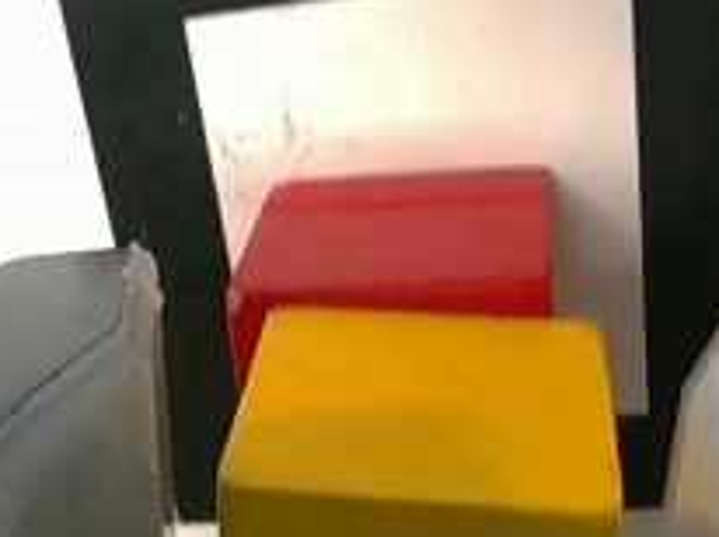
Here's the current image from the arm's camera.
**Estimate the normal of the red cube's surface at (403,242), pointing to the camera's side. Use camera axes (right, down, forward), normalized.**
(-0.08, -0.90, -0.42)

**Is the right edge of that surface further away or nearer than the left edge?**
Nearer.

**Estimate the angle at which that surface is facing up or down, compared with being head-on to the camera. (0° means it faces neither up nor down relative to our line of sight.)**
66° up.

